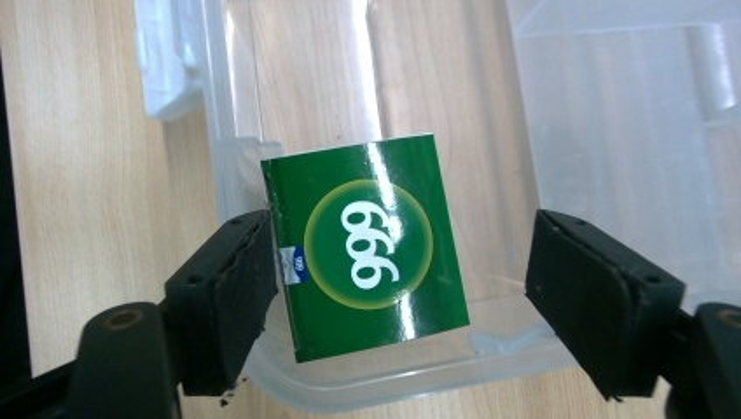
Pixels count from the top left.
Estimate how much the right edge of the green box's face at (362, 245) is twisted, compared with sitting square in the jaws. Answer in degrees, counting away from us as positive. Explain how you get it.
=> Normal (right, down, forward): x=0.12, y=-0.06, z=-0.99
Line between the fingertips: x=1.00, y=0.01, z=0.01
Result: 7
